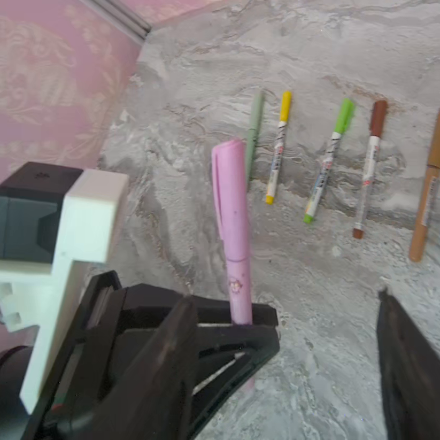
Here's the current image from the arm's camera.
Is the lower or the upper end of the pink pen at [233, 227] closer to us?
Upper.
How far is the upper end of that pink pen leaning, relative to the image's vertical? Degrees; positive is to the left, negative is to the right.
5
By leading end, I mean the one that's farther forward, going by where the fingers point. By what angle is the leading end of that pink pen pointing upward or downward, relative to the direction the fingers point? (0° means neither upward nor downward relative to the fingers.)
74° up.
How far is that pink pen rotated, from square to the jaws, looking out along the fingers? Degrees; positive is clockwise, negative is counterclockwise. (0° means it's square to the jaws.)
-3
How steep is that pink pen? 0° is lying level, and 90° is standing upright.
37°.
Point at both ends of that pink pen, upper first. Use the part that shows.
[226, 140] and [242, 325]
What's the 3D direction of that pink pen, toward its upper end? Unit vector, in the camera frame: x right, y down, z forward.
(-0.11, -0.89, -0.43)
